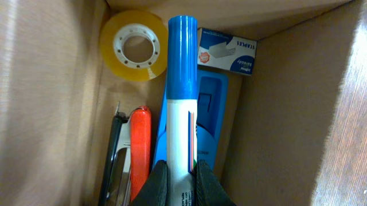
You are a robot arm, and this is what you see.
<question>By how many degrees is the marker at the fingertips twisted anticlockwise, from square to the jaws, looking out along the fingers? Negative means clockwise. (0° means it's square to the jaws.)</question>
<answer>1</answer>
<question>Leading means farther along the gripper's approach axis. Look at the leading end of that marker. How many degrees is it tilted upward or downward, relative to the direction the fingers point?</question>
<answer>63 degrees upward.</answer>
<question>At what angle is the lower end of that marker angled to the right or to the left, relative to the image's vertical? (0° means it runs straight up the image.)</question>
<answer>0 degrees.</answer>
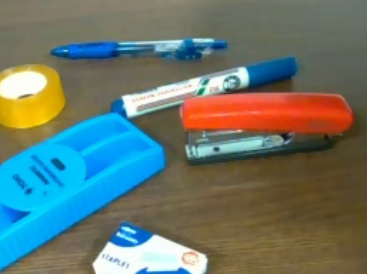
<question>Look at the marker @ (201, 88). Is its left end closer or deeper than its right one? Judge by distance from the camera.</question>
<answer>Closer.</answer>
